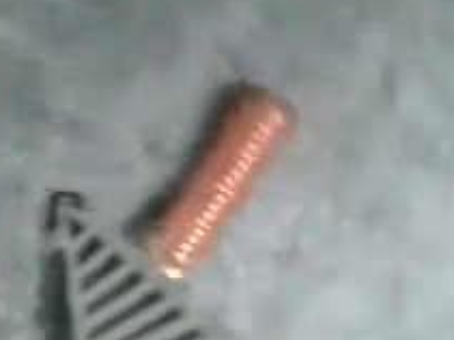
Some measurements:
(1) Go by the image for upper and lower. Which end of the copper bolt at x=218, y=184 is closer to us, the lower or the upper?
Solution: Upper
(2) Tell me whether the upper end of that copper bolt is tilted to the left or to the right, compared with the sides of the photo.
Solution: Right
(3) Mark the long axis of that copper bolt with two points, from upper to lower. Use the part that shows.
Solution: x=276, y=96 and x=161, y=271
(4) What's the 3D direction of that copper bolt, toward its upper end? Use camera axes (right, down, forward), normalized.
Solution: [0.51, -0.80, -0.30]
